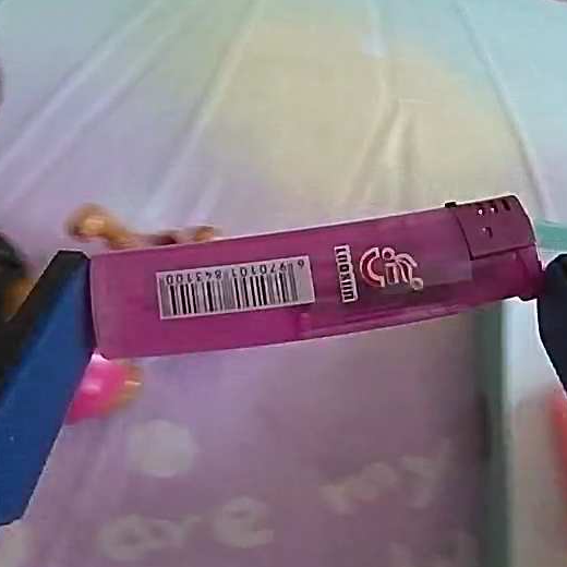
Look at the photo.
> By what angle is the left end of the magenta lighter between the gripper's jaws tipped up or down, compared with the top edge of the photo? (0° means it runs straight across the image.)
down by 9 degrees
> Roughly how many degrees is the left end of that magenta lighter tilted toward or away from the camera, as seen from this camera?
toward by 4 degrees
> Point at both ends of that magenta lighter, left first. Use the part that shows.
92,312 and 537,244
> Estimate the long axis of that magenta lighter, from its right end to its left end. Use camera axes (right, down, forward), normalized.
(-0.99, 0.15, -0.02)
